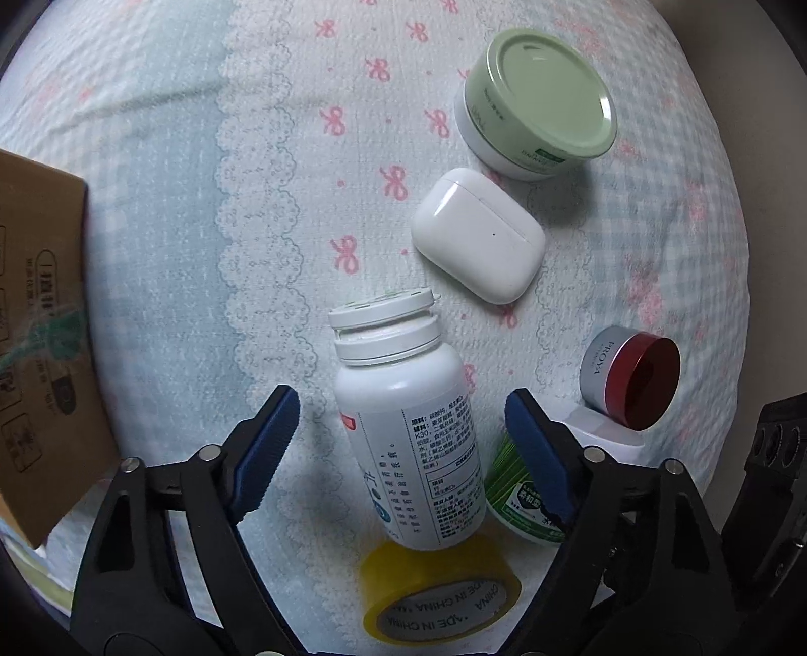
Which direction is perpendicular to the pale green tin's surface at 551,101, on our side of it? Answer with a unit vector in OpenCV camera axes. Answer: x=0.14, y=0.17, z=-0.98
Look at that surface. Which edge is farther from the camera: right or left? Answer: The right edge
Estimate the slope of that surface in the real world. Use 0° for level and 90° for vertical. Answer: 1°
